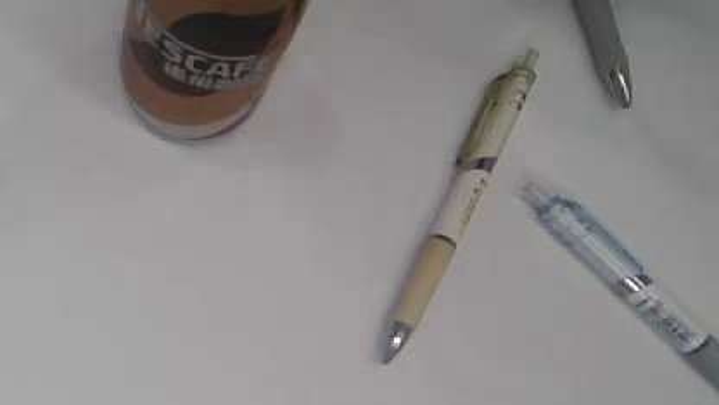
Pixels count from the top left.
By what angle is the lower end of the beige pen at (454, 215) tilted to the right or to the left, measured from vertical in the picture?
to the left by 24°
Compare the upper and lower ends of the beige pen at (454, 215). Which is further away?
the upper end
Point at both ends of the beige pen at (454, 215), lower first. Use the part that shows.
(387, 363) and (529, 48)
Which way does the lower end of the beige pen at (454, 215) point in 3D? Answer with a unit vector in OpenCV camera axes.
x=-0.37, y=0.81, z=-0.46
